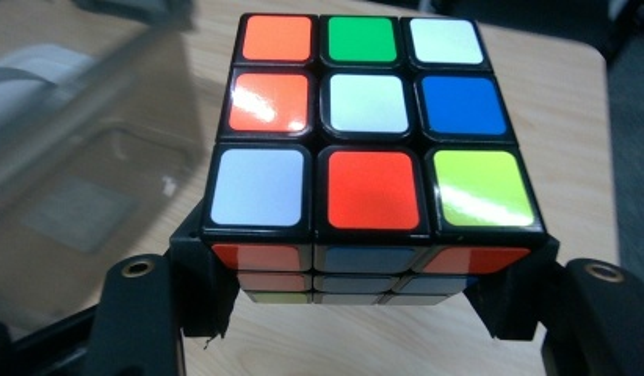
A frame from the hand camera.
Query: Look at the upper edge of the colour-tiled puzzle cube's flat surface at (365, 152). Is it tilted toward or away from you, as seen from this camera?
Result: away from me
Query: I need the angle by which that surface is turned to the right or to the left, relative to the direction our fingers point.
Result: to the left by 2 degrees
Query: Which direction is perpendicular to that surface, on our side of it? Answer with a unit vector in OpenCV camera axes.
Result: (0.01, -0.44, -0.90)
